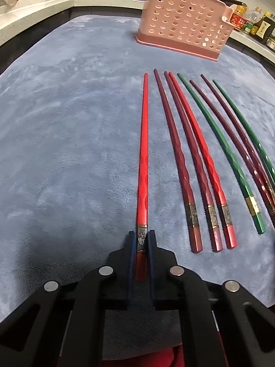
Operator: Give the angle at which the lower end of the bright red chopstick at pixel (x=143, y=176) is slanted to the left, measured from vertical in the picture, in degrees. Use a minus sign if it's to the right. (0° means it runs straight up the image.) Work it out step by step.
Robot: Ends: lower (x=140, y=280); upper (x=146, y=73)
Result: 2
